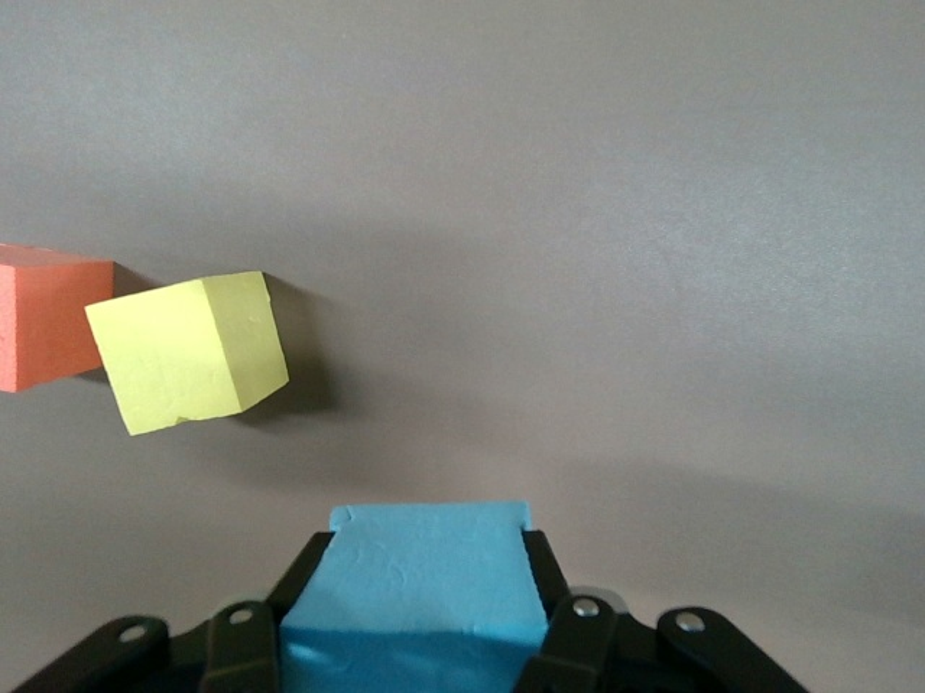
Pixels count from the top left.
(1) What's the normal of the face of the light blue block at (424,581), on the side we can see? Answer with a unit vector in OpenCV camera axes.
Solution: [-0.01, -0.98, -0.18]
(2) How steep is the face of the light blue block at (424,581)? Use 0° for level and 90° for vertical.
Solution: 90°
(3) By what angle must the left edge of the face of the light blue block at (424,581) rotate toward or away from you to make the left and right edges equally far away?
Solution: turn it 4° toward me
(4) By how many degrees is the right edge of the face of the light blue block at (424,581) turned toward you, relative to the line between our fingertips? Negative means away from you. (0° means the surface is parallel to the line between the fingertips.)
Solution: 0
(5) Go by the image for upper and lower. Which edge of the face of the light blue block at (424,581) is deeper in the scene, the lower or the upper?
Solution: the upper edge
